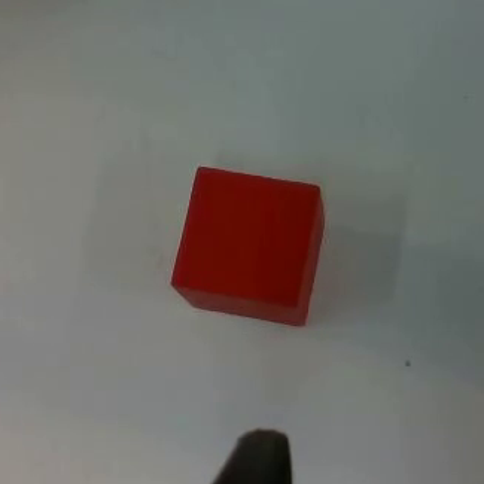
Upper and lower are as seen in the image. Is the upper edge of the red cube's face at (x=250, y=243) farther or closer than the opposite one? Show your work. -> Normal (right, down, forward): (-0.16, -0.29, -0.94)
Result: Farther.
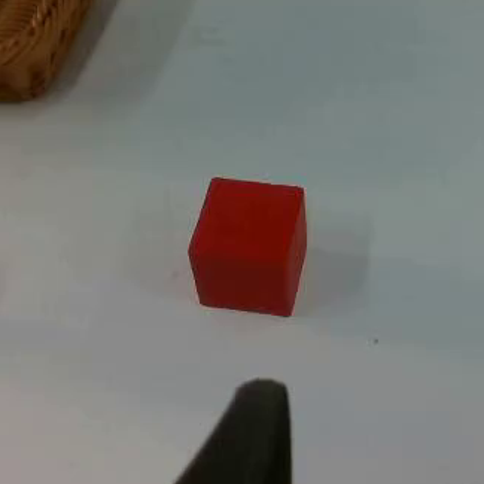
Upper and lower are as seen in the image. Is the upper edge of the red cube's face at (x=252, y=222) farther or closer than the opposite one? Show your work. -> Normal (right, down, forward): (-0.13, -0.61, -0.78)
Result: Farther.
